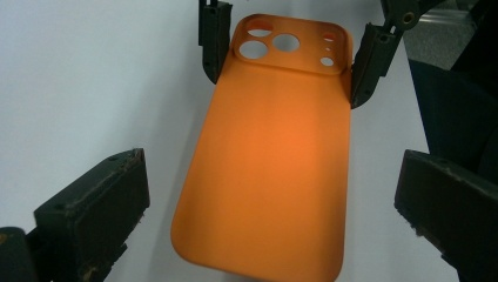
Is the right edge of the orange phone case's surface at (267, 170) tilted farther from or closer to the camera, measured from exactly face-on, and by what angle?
Farther by 4 degrees.
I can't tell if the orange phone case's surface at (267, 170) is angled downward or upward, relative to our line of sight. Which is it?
Up.
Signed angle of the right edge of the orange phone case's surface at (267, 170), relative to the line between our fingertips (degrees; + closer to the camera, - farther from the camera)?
0
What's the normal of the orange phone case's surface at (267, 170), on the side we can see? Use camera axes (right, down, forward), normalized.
[0.00, -0.42, -0.91]
